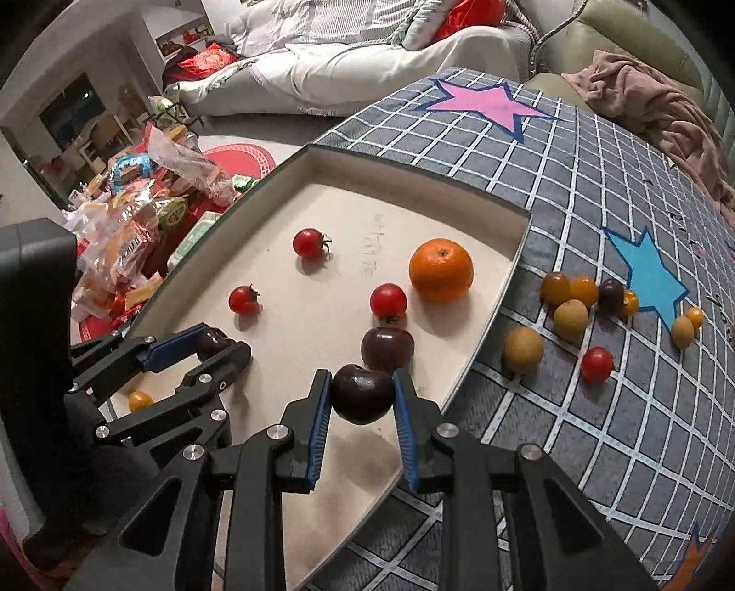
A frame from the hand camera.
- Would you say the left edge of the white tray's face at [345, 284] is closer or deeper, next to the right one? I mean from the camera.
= deeper
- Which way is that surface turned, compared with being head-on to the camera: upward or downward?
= upward
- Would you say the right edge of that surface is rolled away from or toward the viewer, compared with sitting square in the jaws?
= toward the viewer
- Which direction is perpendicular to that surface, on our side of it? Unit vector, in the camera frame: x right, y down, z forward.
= (-0.13, -0.49, -0.86)
